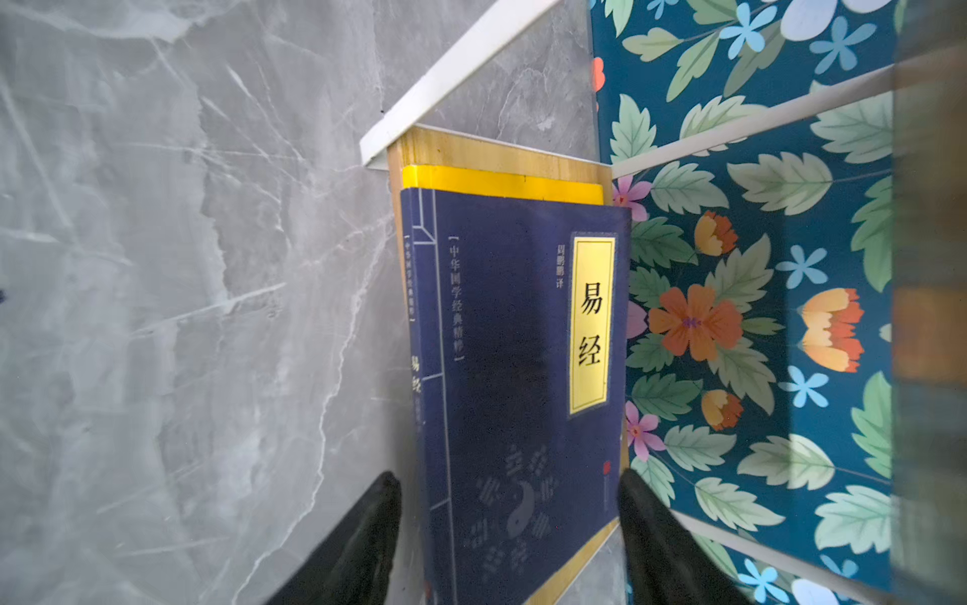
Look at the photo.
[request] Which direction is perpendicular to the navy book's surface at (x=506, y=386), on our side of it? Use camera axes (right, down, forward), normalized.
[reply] [0.58, 0.06, -0.81]
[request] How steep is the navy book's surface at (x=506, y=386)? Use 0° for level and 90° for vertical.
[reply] 5 degrees.
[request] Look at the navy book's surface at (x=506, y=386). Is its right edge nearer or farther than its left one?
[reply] Farther.
